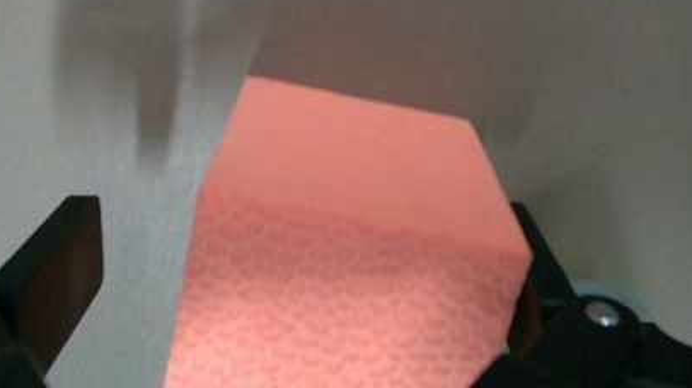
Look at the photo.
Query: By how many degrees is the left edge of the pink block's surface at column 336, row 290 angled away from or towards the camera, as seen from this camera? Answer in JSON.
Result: {"direction": "away", "degrees": 1}
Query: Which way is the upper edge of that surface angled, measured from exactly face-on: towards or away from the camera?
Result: Towards
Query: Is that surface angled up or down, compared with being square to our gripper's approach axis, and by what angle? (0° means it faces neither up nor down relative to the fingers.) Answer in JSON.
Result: {"direction": "down", "degrees": 4}
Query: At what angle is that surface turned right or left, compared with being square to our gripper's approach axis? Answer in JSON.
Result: {"direction": "left", "degrees": 1}
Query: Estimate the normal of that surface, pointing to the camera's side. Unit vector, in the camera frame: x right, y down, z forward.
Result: (-0.01, 0.45, -0.89)
